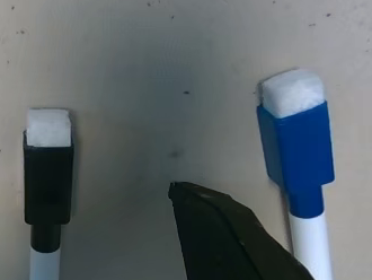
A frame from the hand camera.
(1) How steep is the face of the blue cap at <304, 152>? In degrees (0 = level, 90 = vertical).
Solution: 4°.
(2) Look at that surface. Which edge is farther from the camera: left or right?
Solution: Right.
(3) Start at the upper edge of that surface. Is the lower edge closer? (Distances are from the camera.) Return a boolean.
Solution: False
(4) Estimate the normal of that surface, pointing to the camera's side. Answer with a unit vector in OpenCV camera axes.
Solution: x=0.25, y=0.43, z=-0.87
